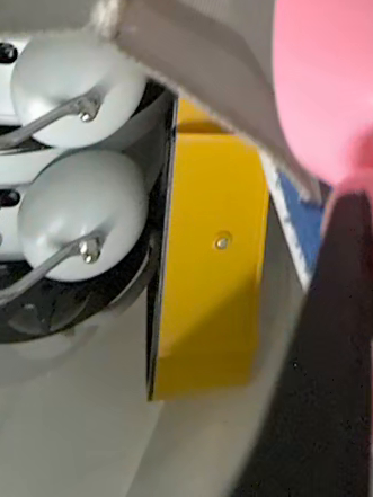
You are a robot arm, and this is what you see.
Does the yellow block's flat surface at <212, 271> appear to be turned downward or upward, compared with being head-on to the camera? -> downward
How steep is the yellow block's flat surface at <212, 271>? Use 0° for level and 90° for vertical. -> 51 degrees
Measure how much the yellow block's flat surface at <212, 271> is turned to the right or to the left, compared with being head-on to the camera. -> to the right by 4 degrees
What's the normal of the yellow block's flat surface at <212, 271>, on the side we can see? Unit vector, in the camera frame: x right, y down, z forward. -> [0.02, 0.68, -0.73]
